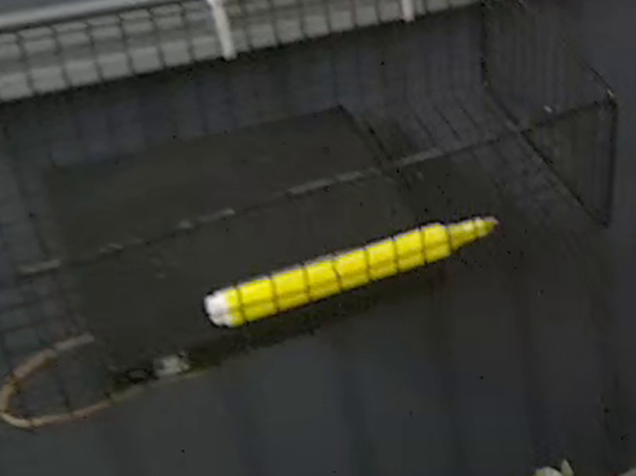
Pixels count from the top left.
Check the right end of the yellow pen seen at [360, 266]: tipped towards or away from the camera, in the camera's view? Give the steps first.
Ends: right [497, 222]; left [206, 314]
Axis, left to right (right, down, forward): (0.93, -0.28, 0.23)
Result: Away
